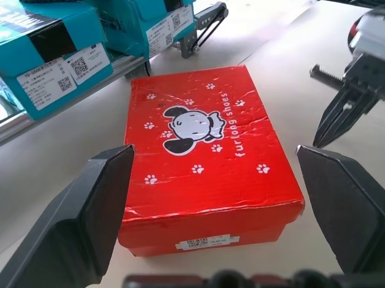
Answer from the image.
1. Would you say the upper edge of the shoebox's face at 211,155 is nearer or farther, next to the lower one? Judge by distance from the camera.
Farther
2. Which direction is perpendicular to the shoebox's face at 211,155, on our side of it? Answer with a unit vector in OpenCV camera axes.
x=-0.09, y=-0.65, z=-0.75
